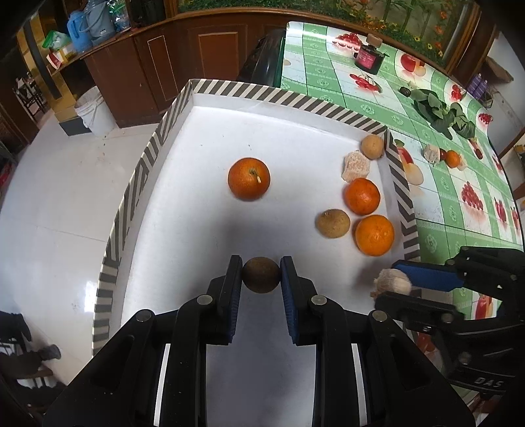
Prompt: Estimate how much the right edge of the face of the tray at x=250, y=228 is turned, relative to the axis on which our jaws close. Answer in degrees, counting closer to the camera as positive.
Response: -7

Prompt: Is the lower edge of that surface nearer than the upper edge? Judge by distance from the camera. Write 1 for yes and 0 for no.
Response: 1

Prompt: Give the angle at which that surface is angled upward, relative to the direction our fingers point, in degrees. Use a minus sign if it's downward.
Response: 37

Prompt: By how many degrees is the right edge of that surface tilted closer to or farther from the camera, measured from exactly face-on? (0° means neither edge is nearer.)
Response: farther by 6 degrees

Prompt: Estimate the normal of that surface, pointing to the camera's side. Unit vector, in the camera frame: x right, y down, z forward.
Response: x=0.15, y=-0.38, z=-0.91

